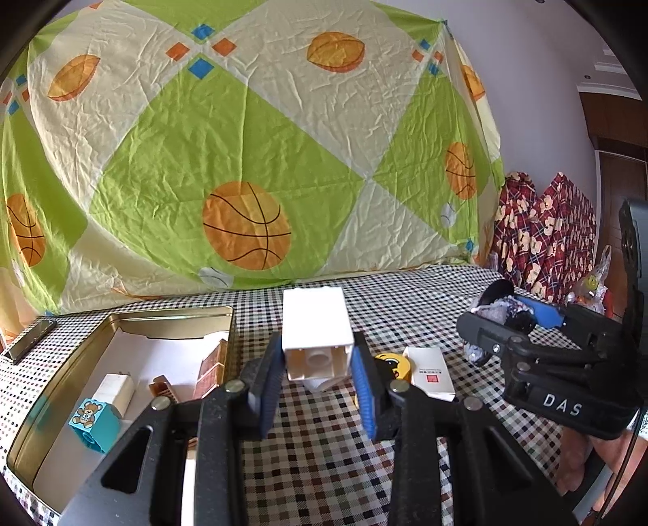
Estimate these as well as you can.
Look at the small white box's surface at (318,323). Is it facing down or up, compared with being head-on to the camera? up
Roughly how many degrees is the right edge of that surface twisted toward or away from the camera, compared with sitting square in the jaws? 2 degrees toward
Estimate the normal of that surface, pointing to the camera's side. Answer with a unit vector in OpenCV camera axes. (-0.01, -0.80, -0.60)
